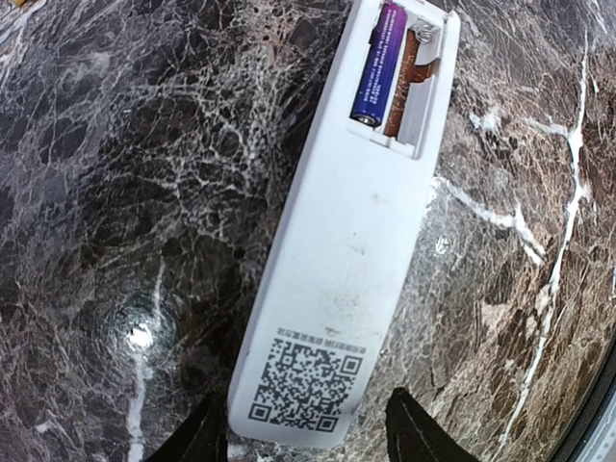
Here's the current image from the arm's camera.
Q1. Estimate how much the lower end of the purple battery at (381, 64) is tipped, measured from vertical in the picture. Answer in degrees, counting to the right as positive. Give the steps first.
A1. Ends: lower (364, 124); upper (397, 4)
Result: -15

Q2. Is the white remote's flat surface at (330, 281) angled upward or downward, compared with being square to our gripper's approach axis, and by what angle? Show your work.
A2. Normal (right, down, forward): [0.20, 0.02, -0.98]
Fingers: [-0.02, -0.40, 0.92]
Result: Up by 22°.

